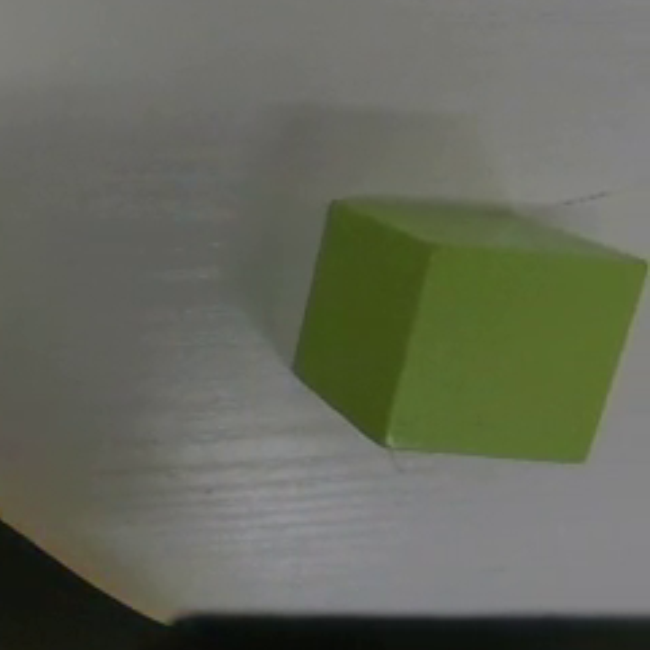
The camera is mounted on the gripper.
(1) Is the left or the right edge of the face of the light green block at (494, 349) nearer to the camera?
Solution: left
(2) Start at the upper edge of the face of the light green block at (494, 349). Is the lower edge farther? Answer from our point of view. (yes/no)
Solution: yes
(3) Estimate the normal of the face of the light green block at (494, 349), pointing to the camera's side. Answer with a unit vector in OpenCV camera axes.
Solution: x=0.38, y=0.30, z=-0.88
